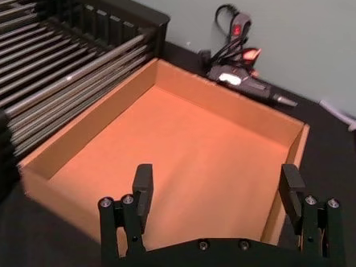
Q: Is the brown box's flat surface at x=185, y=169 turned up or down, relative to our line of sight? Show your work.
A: Normal (right, down, forward): (0.13, -0.69, -0.71)
Result: up
